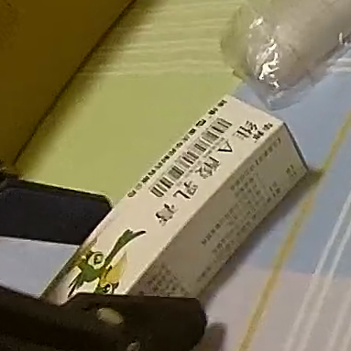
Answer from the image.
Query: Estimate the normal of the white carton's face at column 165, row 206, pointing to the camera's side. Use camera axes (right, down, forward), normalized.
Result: (-0.42, -0.67, -0.61)
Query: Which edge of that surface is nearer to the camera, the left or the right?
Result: The right edge.
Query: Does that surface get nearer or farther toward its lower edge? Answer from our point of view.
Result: Nearer.
